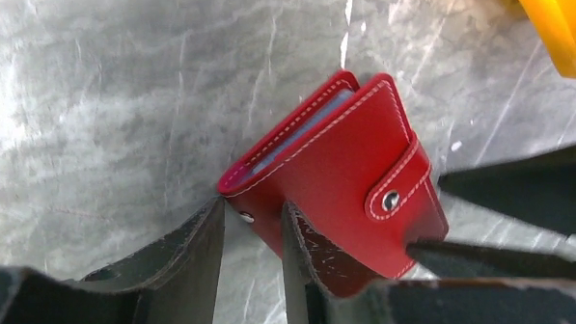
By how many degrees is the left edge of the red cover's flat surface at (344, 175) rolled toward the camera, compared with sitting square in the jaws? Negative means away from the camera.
20

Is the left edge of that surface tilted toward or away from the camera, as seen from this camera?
Toward the camera.

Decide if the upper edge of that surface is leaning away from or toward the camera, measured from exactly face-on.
Toward the camera.

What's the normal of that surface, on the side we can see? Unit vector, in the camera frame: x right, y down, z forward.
x=0.39, y=0.40, z=-0.83

